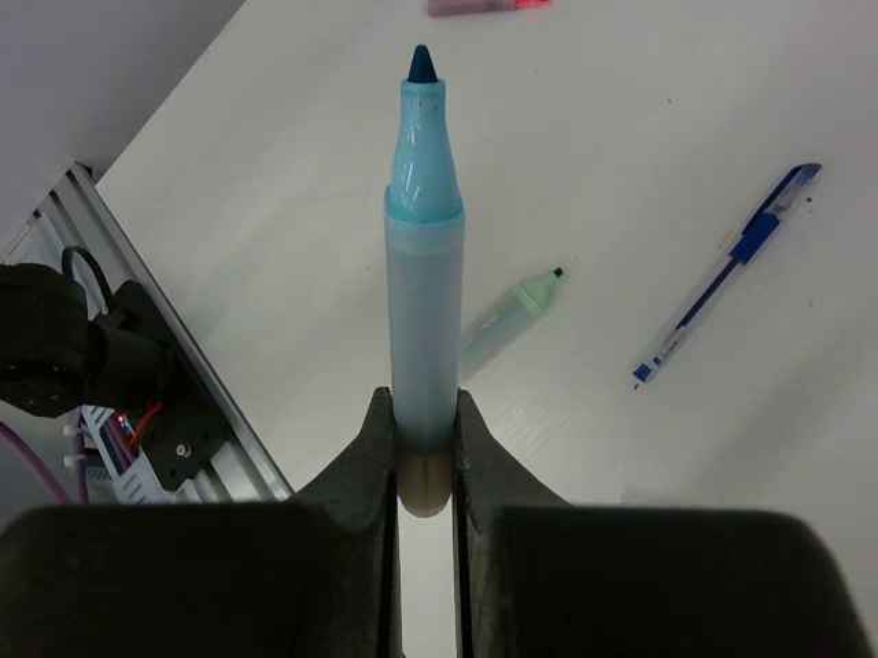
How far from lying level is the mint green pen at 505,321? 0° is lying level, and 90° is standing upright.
4°
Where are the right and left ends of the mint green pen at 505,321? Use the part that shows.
561,268 and 451,372
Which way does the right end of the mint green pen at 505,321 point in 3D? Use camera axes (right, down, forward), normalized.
(0.70, -0.68, -0.19)
